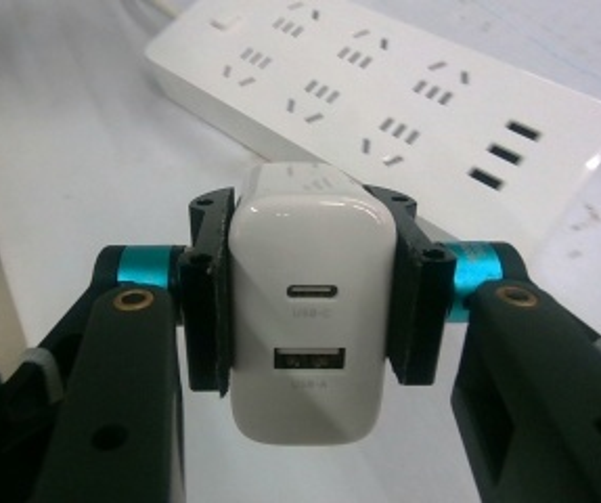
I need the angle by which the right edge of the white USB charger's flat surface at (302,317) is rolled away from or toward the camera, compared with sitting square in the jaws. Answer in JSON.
{"direction": "toward", "degrees": 3}

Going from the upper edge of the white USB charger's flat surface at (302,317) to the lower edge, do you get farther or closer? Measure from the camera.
Farther.

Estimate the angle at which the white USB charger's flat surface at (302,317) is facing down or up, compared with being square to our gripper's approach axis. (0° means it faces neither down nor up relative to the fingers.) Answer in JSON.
{"direction": "up", "degrees": 3}

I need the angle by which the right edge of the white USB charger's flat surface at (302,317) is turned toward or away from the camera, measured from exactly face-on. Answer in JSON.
{"direction": "away", "degrees": 2}

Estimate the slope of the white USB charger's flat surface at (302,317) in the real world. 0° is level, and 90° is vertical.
41°.

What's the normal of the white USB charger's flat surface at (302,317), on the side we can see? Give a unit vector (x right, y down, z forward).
x=0.03, y=0.26, z=-0.96

